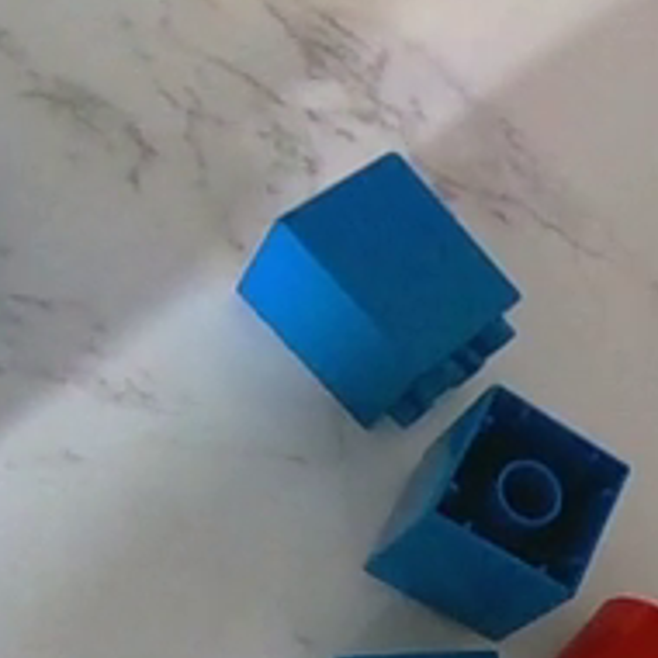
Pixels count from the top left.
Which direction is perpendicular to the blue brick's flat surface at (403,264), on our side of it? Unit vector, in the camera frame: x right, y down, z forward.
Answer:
[0.29, -0.40, -0.87]
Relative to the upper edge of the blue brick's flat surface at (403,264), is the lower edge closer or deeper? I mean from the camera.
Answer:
closer
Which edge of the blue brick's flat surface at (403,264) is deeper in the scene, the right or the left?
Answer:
the right edge
